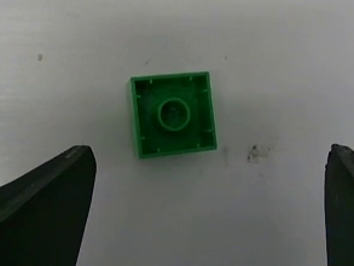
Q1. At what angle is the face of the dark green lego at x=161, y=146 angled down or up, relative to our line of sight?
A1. 1° up.

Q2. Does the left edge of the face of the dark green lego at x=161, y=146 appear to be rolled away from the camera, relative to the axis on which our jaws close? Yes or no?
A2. No.

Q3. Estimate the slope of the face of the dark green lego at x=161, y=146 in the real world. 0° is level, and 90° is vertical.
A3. 1°.

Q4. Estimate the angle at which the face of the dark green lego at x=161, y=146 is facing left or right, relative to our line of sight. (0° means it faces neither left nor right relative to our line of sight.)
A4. 11° right.

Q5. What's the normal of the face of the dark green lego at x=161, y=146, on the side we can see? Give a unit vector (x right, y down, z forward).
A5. (0.22, -0.05, -0.97)

